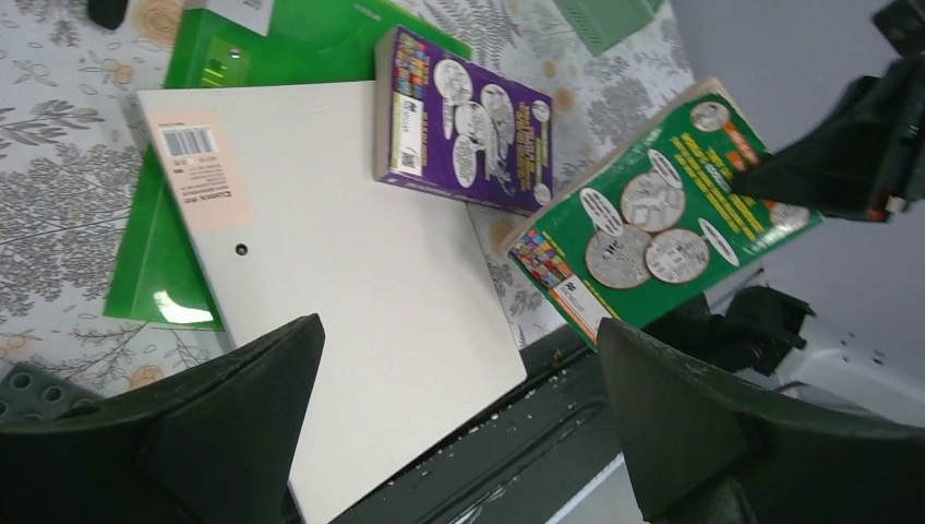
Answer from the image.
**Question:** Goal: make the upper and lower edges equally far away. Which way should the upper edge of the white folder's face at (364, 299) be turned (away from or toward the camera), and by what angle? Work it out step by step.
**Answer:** Normal (right, down, forward): [0.64, -0.16, -0.75]
Result: turn it toward the camera by 6 degrees

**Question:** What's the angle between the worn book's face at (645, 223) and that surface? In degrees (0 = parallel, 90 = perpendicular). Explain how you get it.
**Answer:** Normal (right, down, forward): [-0.26, 0.35, -0.90]
Other normal: [0.64, -0.16, -0.75]
Result: 63 degrees

